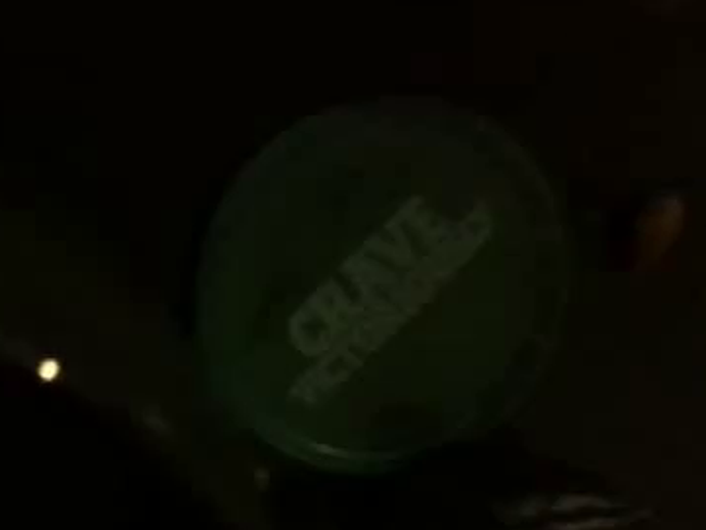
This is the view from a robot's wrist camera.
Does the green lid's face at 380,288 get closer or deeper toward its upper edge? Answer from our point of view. closer
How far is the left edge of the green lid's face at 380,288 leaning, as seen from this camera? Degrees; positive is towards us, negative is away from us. 22
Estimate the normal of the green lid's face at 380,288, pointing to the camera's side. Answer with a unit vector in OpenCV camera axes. (0.35, 0.15, -0.93)
